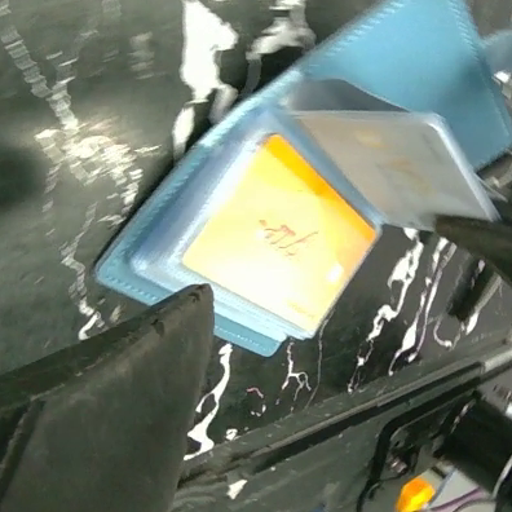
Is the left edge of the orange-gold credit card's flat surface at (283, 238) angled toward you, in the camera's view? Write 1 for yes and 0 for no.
1
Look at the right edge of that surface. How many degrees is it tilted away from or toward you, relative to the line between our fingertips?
Away from me by 46 deg
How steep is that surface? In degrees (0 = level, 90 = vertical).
1 deg
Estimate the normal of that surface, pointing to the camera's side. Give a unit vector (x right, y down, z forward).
x=0.59, y=0.40, z=-0.70
